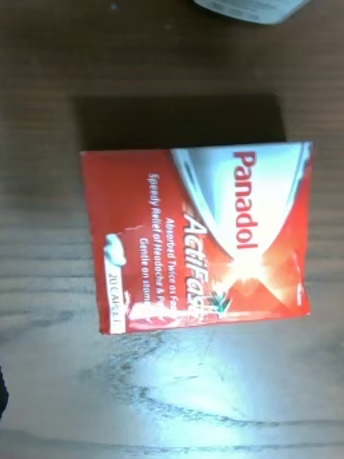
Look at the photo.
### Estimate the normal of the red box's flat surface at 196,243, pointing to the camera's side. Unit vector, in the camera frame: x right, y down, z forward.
x=0.09, y=0.21, z=-0.97

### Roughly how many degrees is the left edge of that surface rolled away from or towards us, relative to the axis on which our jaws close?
8 deg towards.

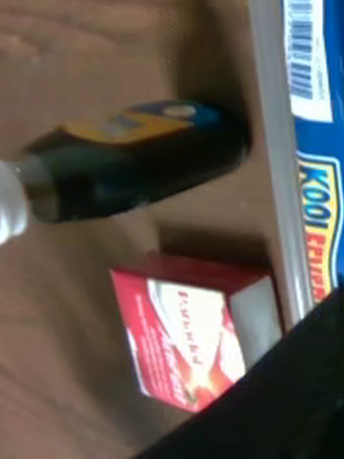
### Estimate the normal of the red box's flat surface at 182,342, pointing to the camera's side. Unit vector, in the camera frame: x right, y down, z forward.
x=-0.78, y=0.33, z=-0.53

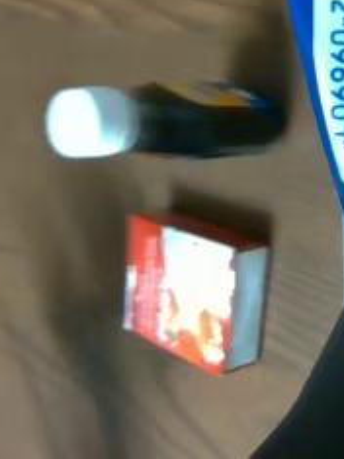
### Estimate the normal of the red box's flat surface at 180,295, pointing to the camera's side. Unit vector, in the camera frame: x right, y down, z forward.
x=-0.76, y=0.13, z=-0.63

